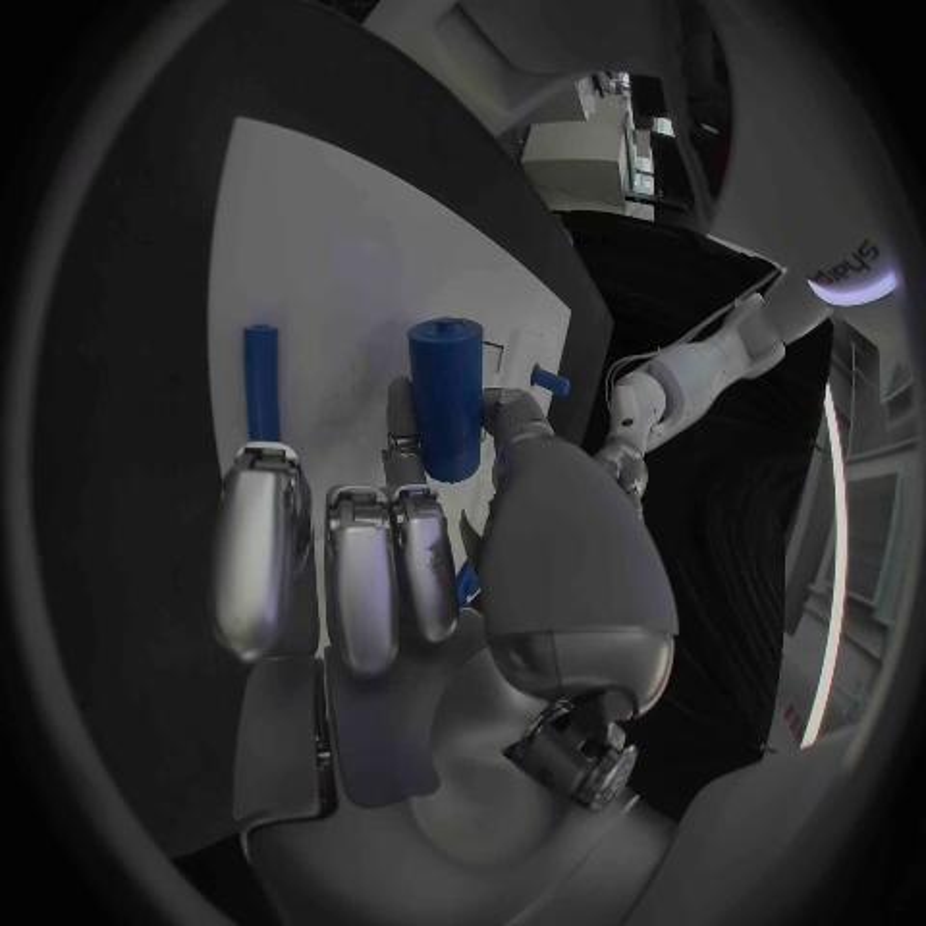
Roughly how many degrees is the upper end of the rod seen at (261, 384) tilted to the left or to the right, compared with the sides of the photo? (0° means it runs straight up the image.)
Left by 2 deg.

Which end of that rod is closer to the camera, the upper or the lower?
Upper.

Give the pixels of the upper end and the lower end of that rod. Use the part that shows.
(261, 324) and (265, 443)

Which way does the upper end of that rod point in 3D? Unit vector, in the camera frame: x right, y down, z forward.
[0.20, -0.89, -0.40]

